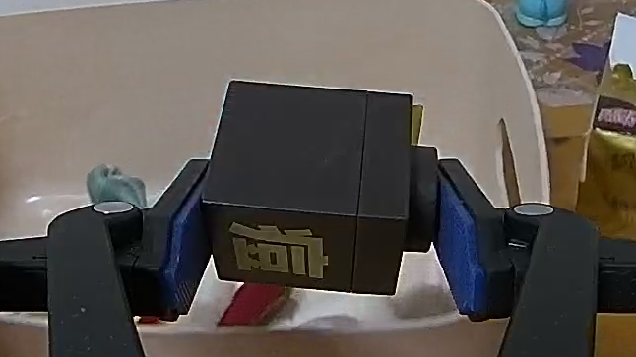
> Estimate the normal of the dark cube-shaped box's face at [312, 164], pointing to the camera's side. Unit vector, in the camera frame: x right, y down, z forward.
(0.01, -0.60, -0.80)
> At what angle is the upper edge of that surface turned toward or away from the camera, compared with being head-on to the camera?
38 degrees away
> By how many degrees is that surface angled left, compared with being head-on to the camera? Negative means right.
0
